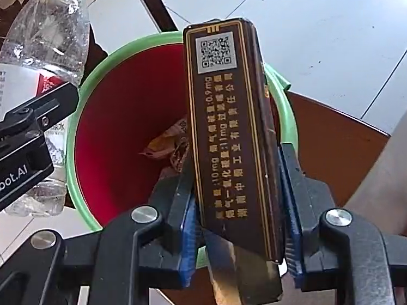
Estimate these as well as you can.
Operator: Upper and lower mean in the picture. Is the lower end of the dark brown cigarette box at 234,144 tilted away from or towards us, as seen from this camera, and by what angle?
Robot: 6° towards us.
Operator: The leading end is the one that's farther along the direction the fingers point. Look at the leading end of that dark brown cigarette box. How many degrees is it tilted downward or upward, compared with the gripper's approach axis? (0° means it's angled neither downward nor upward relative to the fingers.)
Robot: 57° upward.
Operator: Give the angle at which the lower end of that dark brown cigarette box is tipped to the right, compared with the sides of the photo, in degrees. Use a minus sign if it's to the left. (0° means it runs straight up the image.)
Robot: 6
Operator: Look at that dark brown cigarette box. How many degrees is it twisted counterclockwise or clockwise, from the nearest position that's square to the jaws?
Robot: 7° counterclockwise.
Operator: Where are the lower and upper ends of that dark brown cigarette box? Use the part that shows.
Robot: 247,267 and 221,20
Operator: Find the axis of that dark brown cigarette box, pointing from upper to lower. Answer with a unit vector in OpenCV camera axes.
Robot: [0.08, 0.99, -0.07]
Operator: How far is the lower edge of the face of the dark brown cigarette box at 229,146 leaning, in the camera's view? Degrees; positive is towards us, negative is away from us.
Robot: 3
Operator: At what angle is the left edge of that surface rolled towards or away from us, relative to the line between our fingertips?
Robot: 8° away from us.
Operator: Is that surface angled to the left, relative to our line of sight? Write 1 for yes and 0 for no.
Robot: 1
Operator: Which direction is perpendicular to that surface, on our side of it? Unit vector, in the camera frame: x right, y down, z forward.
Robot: [-0.25, -0.04, -0.97]
